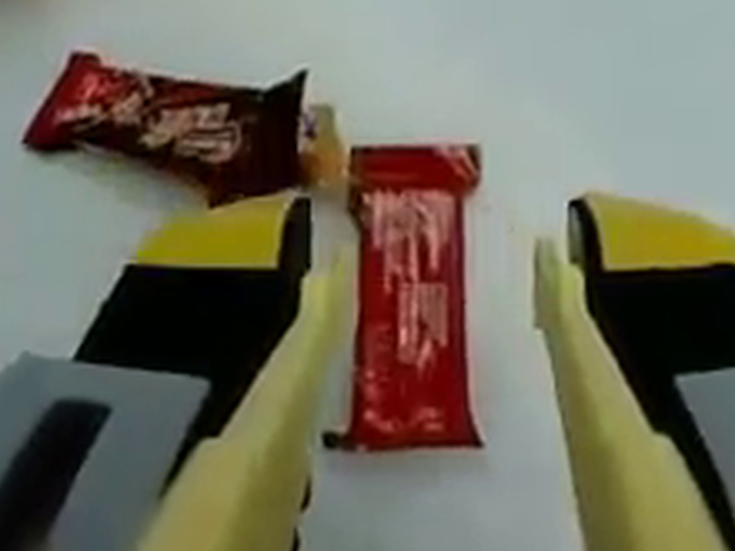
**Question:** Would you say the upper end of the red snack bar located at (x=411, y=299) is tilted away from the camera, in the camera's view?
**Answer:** Yes

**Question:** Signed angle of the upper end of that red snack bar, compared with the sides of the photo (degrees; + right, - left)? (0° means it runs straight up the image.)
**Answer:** 2

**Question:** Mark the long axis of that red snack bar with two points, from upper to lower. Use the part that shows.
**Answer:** (x=417, y=142) and (x=406, y=453)

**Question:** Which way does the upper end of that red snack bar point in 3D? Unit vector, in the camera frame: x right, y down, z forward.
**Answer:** (0.07, -0.96, 0.26)

